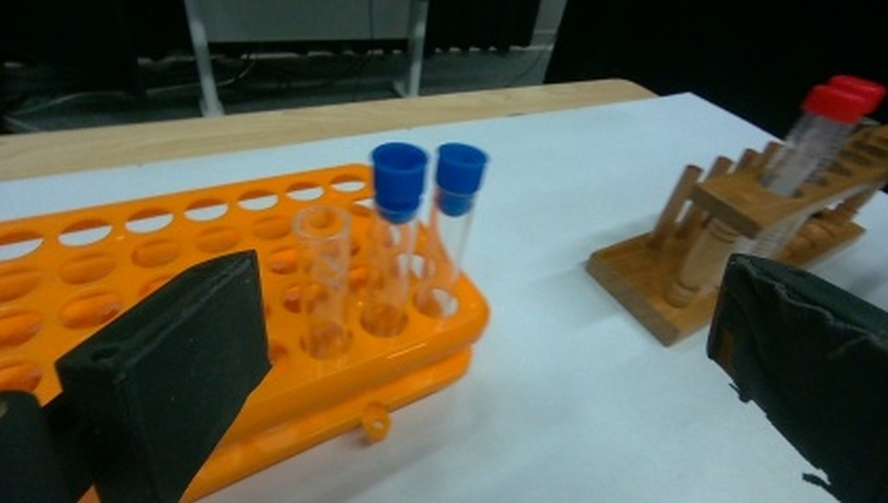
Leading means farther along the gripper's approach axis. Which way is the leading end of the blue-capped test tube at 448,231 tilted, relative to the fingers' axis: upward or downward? down
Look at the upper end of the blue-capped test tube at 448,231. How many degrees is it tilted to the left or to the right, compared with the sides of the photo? 10° right
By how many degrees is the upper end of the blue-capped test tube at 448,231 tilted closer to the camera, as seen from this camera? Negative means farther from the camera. 39
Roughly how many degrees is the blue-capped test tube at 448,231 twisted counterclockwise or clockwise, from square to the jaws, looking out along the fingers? 8° CW
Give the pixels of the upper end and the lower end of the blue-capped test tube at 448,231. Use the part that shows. 464,144 and 433,316
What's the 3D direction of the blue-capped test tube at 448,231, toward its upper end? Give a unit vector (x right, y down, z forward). x=0.13, y=-0.76, z=-0.64
